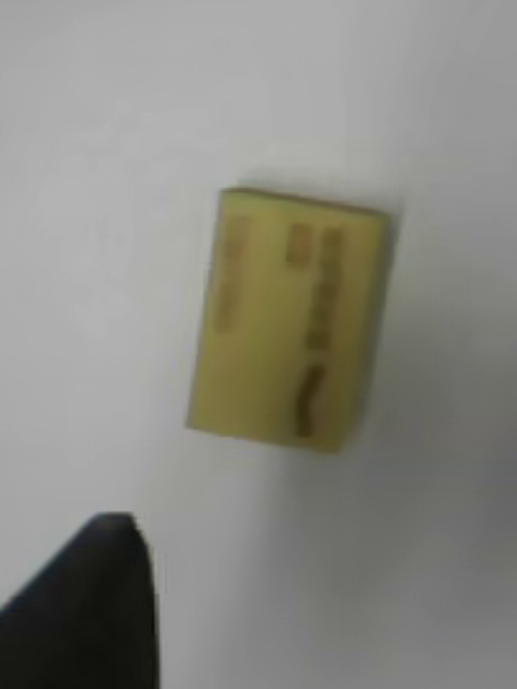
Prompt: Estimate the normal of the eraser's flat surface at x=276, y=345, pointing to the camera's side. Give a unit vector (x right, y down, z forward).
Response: (-0.23, 0.12, -0.97)

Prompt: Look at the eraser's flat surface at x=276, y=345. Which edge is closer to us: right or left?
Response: the right edge

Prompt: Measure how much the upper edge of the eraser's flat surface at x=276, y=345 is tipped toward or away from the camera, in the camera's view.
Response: toward the camera by 7 deg

